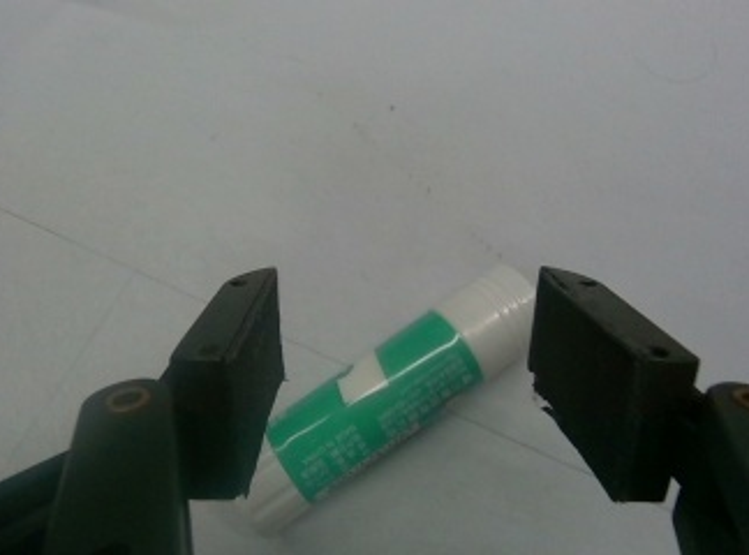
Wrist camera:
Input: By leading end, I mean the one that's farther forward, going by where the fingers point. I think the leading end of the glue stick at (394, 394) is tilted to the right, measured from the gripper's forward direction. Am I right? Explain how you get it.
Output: Ends: right (534, 285); left (244, 510)
Axis, left to right (right, down, forward): [0.80, -0.57, 0.21]
Fingers: [-0.03, -0.31, 0.95]
Result: Yep
